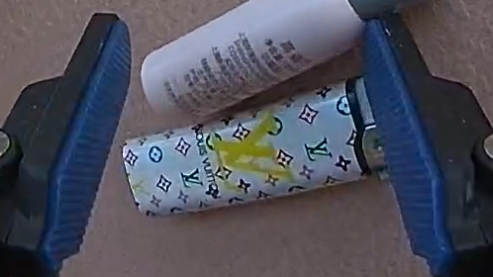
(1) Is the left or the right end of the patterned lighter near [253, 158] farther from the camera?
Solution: The left end.
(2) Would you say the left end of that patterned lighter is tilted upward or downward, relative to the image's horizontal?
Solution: Downward.
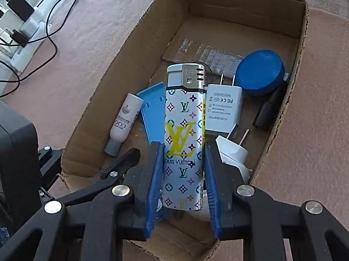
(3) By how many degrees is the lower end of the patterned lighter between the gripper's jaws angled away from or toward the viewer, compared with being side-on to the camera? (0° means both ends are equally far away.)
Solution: 0 degrees.
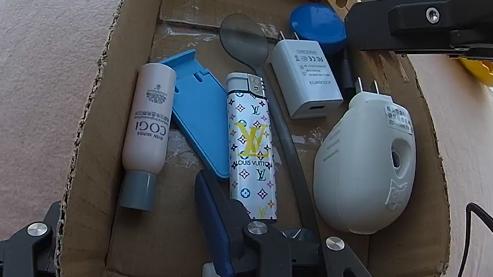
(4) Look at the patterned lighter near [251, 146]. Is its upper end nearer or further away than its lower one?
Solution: Further away.
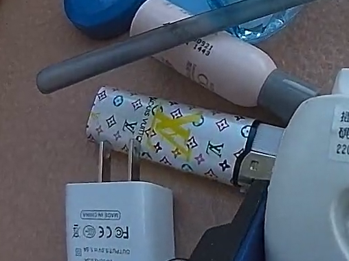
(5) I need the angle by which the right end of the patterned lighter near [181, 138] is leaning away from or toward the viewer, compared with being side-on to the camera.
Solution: Toward the viewer by 30 degrees.
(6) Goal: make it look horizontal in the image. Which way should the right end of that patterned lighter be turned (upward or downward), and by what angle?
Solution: Turn it upward by 16 degrees.
